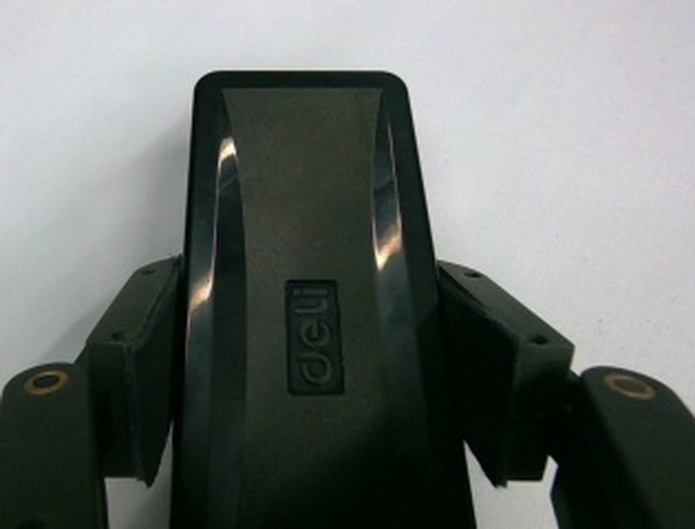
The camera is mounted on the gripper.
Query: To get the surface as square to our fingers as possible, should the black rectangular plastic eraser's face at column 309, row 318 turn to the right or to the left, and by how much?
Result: 0°
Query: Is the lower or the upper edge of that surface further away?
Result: Upper
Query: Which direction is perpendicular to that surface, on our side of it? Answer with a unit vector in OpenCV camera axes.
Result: x=0.17, y=-0.33, z=-0.93
